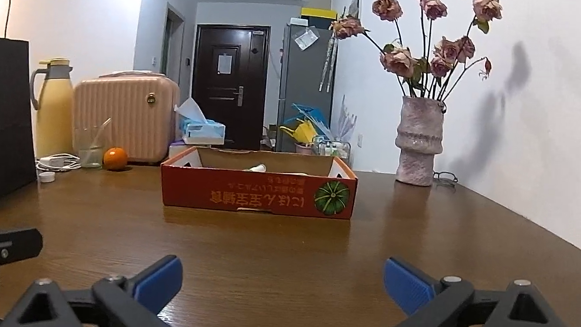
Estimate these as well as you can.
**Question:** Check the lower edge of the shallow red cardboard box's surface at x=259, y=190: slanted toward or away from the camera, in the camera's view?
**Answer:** Away from the camera.

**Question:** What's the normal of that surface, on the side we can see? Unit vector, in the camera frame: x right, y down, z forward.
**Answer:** x=0.03, y=0.27, z=-0.96

